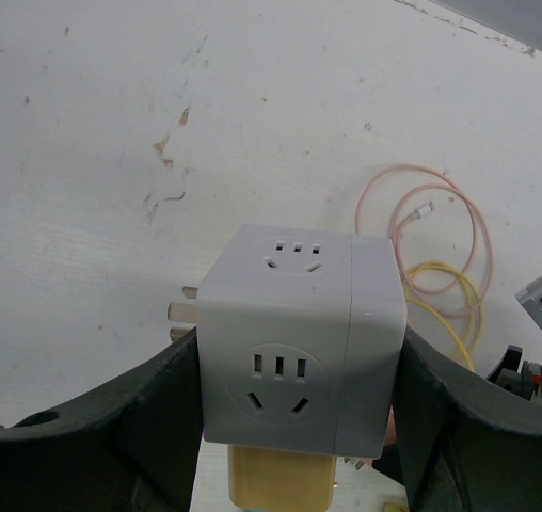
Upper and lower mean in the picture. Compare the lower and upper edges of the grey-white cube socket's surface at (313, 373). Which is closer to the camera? upper
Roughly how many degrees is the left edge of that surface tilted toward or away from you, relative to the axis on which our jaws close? away by 4°
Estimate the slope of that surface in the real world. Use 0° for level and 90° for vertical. 37°
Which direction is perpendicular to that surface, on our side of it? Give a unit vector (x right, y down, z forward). x=-0.18, y=0.36, z=-0.92
